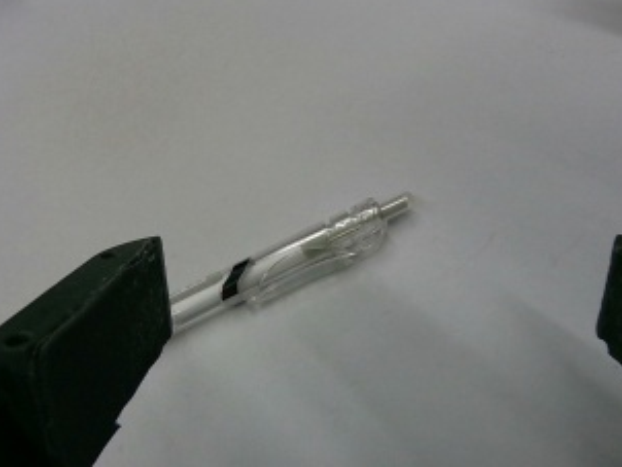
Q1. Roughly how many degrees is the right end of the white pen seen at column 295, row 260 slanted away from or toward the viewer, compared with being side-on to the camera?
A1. 4° toward the viewer

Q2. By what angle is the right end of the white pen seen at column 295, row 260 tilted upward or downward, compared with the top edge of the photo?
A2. 25° upward

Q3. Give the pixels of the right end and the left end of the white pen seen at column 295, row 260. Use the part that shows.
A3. column 414, row 205 and column 167, row 318

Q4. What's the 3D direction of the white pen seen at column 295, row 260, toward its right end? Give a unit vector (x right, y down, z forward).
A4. (0.91, -0.42, -0.01)

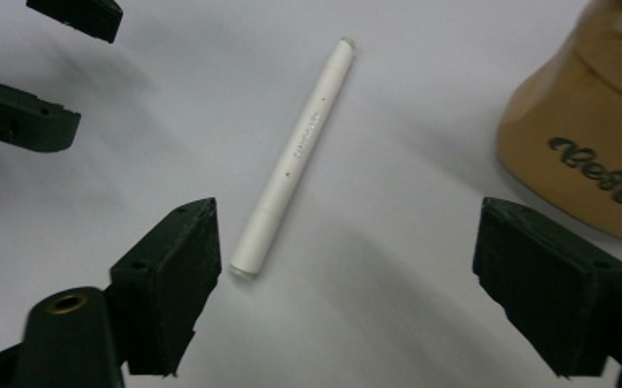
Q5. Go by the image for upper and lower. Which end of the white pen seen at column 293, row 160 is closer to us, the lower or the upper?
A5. The lower end

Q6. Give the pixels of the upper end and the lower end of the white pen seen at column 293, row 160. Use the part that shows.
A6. column 349, row 39 and column 240, row 276

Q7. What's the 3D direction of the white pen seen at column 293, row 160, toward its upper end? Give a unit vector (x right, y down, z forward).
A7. (0.34, -0.83, 0.44)

